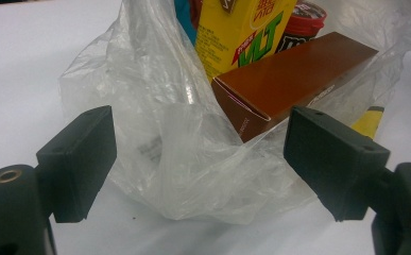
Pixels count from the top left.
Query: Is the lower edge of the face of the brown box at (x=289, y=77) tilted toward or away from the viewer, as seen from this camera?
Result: Toward the viewer.
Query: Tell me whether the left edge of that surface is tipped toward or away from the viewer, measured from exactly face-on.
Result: Toward the viewer.
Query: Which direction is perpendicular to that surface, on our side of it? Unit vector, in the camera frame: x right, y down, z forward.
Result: x=0.20, y=-0.68, z=-0.71
